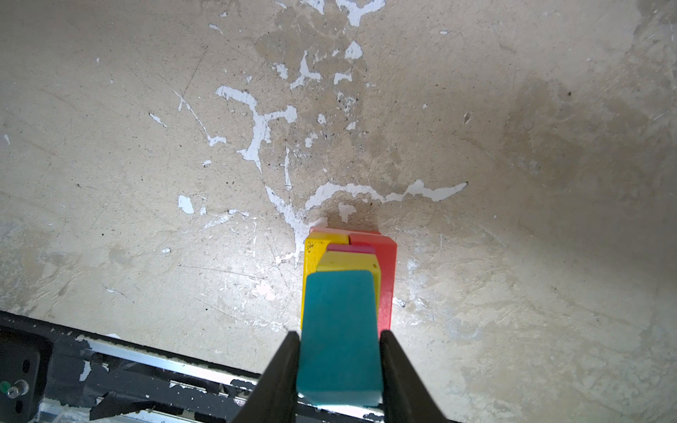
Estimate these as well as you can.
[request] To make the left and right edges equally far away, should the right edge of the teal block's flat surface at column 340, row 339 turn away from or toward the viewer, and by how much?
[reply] 0°
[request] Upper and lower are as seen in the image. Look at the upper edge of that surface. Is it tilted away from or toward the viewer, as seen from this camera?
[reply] away
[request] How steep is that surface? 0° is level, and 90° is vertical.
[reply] 47°
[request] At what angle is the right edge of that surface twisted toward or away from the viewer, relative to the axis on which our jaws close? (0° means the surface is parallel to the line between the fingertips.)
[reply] toward by 1°
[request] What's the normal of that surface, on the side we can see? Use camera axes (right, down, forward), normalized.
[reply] [0.00, -0.69, -0.72]
